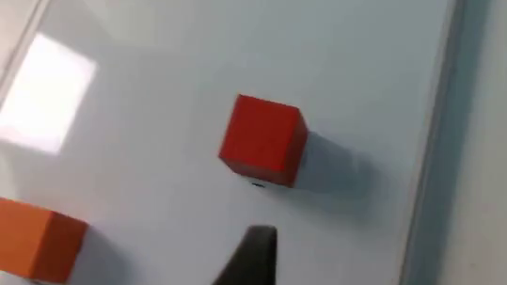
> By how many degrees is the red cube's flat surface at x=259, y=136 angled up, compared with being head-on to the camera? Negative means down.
16
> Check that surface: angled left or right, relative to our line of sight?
left
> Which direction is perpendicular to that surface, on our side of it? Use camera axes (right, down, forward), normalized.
x=-0.24, y=-0.26, z=-0.94
